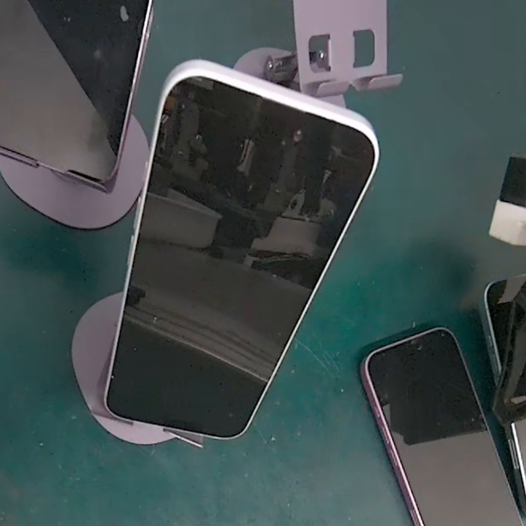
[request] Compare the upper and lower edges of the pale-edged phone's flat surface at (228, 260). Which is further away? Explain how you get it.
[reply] Normal (right, down, forward): [0.05, 0.57, -0.82]
Result: lower
